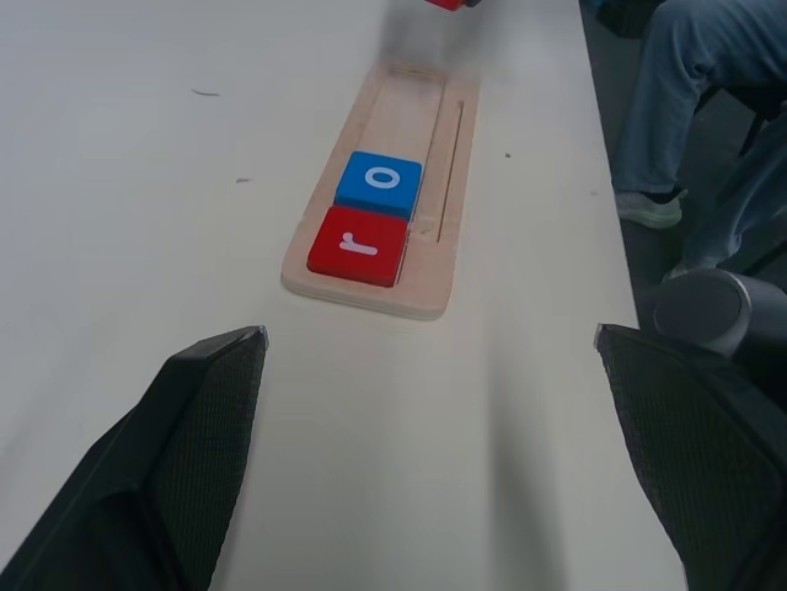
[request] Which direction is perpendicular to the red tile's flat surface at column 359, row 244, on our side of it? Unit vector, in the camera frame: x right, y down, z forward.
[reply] x=0.09, y=-0.62, z=-0.78
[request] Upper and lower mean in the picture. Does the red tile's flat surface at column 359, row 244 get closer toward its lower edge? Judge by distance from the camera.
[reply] Yes.
